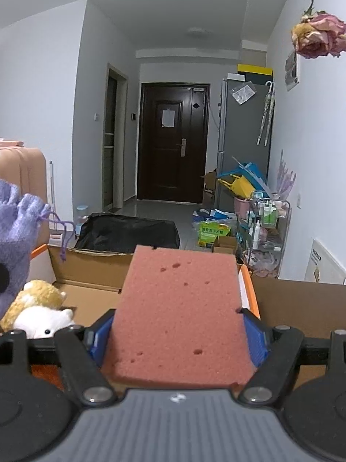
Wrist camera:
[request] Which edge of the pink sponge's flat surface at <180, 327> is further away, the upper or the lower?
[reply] Upper
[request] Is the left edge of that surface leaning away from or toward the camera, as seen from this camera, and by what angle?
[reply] 6° toward
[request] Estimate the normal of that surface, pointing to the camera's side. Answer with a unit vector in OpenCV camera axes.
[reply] (0.06, -0.84, -0.54)
